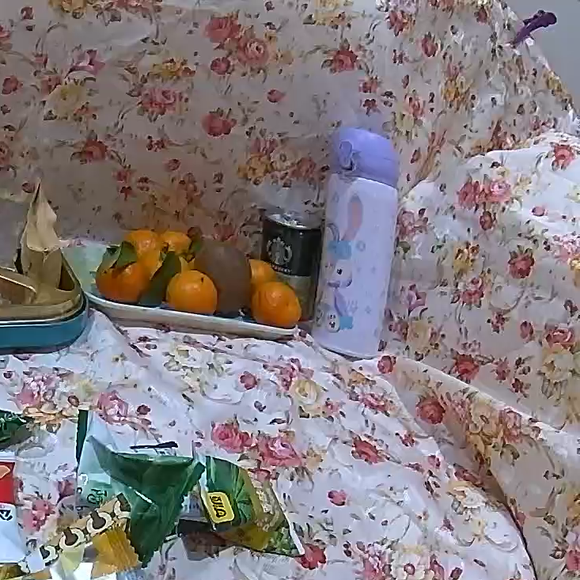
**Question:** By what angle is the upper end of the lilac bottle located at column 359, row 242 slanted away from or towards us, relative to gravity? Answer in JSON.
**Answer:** {"direction": "away", "degrees": 12}

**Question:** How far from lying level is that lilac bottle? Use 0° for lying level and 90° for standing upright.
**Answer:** 72°

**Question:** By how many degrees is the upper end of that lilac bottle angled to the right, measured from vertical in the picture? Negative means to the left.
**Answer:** 4

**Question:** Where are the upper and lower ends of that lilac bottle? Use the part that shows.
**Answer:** column 361, row 127 and column 347, row 357

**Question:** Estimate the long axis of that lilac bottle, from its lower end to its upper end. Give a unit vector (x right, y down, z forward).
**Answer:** (0.13, -0.98, -0.12)

